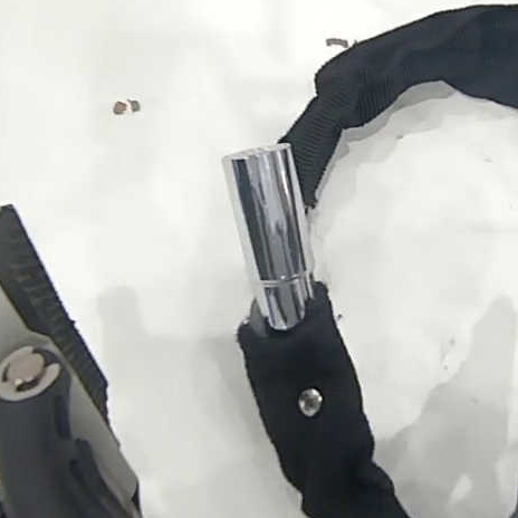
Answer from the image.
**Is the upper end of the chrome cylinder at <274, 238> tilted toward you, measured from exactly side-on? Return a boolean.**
true

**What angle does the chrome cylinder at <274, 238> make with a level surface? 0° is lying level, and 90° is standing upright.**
24 degrees

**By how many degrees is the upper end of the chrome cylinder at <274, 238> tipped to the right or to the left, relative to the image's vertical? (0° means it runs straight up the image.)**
left by 10 degrees

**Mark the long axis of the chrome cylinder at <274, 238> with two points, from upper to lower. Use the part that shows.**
<258, 148> and <290, 327>

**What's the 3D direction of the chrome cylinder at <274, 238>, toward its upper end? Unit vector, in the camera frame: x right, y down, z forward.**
x=-0.18, y=-0.97, z=-0.17

